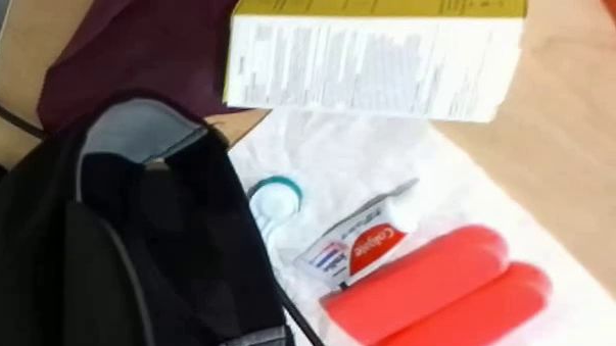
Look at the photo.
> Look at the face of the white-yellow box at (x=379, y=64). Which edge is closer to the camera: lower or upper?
Upper
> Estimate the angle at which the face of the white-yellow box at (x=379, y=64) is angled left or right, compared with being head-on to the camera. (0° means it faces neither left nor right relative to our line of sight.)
Left by 5°
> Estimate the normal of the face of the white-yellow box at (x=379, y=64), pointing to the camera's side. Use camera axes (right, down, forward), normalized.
(-0.15, 0.50, -0.85)
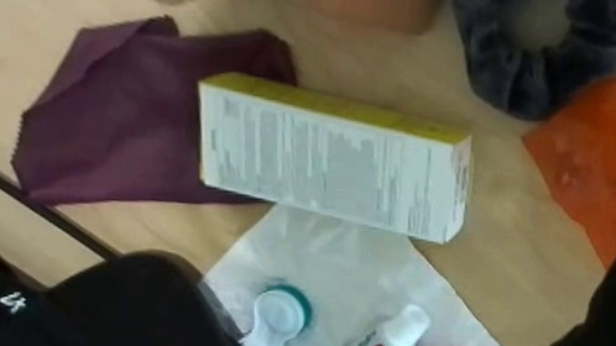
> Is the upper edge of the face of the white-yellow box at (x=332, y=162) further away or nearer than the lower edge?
Nearer
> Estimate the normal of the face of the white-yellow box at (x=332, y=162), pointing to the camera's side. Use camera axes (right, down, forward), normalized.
(-0.43, 0.26, -0.86)
